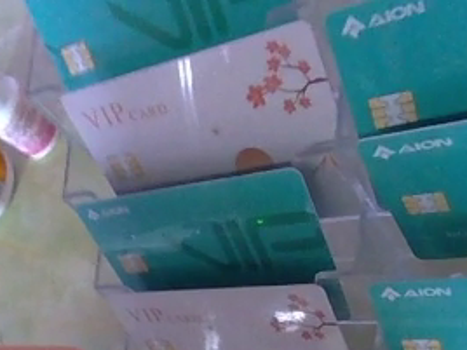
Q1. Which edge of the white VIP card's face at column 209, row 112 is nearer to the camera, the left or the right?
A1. right

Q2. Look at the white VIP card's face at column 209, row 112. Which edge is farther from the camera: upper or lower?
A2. lower

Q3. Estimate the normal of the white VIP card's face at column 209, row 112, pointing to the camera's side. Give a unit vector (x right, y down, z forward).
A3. [-0.40, 0.55, -0.74]

